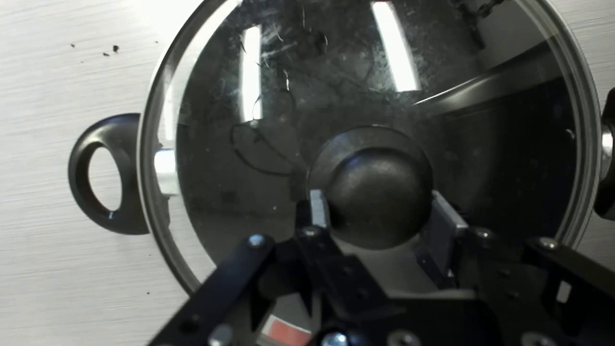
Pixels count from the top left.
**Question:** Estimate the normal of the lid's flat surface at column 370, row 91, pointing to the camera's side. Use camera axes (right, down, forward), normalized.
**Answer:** [-0.04, 0.19, -0.98]

